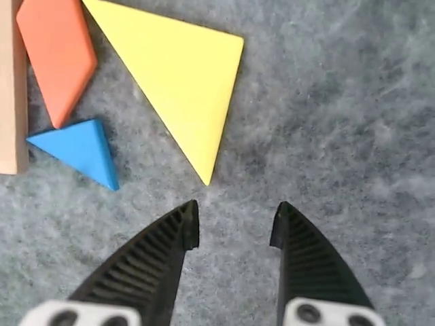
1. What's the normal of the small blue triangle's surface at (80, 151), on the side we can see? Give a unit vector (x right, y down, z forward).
x=-0.07, y=0.20, z=-0.98
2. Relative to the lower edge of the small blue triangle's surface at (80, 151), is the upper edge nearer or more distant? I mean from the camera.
Nearer.
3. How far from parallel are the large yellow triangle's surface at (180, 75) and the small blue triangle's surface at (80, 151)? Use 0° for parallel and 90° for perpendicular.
4°.
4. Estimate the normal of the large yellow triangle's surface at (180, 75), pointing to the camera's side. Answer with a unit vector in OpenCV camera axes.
x=-0.04, y=0.25, z=-0.97
